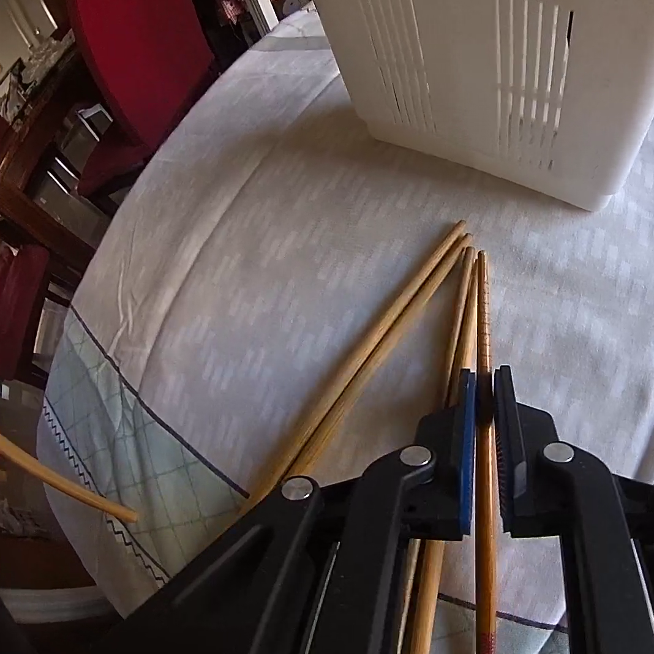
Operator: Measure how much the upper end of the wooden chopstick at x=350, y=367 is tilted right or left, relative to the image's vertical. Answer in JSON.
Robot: {"direction": "right", "degrees": 37}
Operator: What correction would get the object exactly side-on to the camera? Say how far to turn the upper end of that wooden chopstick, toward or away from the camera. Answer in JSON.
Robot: {"turn": "away", "degrees": 6}
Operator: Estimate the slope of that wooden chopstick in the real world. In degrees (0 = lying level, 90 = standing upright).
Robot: 0°
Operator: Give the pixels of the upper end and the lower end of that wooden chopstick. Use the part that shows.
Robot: x=465, y=222 and x=245, y=515
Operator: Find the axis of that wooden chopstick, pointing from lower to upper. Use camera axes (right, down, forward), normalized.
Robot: (0.62, -0.78, -0.04)
